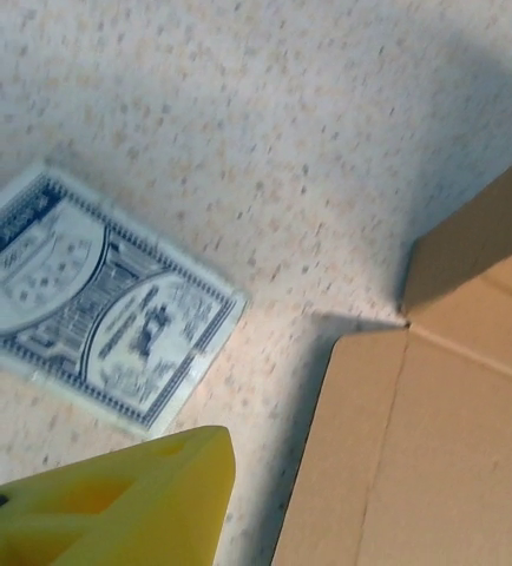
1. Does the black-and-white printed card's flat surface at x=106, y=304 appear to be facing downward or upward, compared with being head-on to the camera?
up
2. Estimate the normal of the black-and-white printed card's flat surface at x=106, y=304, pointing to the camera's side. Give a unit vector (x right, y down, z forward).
[0.26, -0.21, -0.94]
